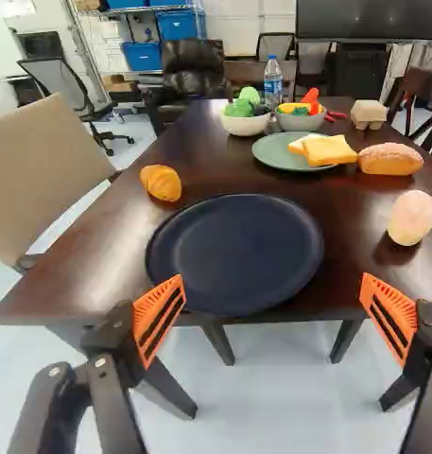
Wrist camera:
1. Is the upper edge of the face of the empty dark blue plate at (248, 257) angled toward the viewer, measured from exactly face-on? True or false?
false
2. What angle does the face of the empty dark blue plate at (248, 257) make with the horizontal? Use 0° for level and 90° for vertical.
2 degrees
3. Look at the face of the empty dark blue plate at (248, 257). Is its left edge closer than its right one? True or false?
false
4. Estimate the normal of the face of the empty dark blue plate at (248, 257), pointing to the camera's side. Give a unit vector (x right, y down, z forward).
(-0.19, -0.78, -0.60)
